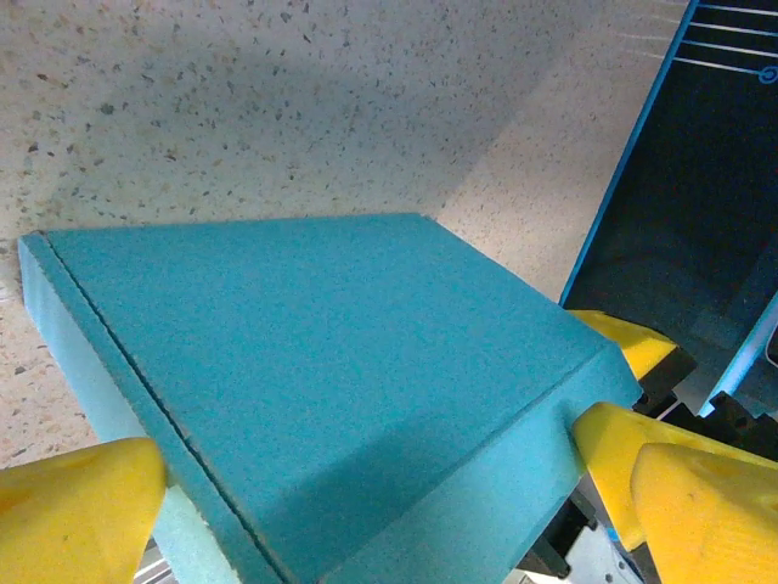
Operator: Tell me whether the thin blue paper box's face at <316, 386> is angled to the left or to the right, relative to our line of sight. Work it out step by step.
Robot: Normal (right, down, forward): (0.32, -0.83, -0.46)
Result: Right
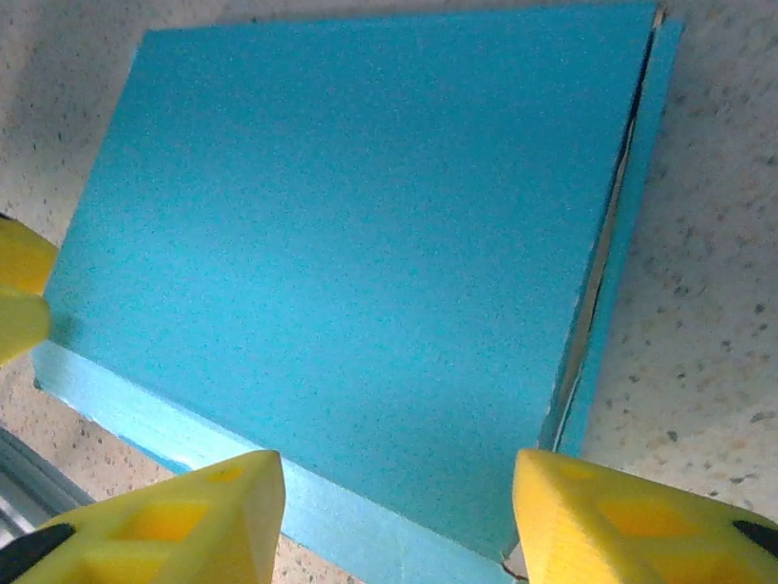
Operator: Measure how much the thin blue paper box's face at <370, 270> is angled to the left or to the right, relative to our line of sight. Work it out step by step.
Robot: Normal (right, down, forward): (-0.38, -0.23, -0.89)
Result: Left by 26 degrees
